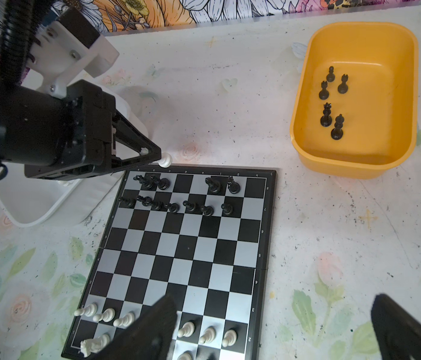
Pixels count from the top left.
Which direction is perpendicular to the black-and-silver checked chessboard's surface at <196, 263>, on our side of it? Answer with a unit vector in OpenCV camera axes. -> [-0.42, -0.37, -0.83]
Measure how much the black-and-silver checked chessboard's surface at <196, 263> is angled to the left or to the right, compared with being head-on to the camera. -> 29° to the left.
